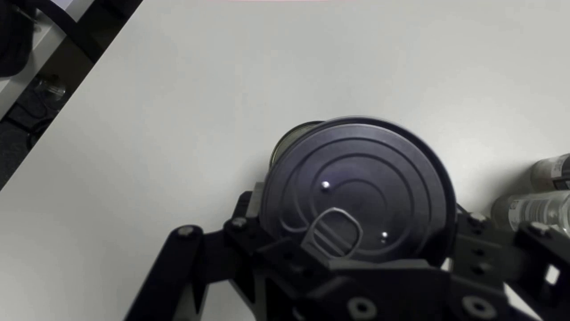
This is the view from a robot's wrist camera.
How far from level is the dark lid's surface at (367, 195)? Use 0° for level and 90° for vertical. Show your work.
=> Normal (right, down, forward): [-0.10, -0.03, -0.99]
Up: [-0.16, -0.16, -0.97]
Result: 9 degrees
